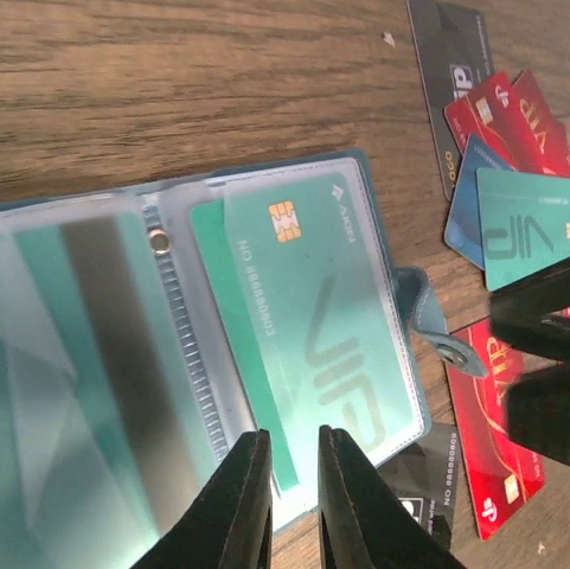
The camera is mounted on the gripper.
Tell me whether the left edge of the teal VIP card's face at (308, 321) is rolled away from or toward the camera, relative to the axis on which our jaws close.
Toward.
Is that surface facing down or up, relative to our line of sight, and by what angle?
1° up.
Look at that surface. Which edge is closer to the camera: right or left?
Left.
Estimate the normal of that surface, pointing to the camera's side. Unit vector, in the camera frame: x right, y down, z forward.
x=0.55, y=-0.08, z=-0.83
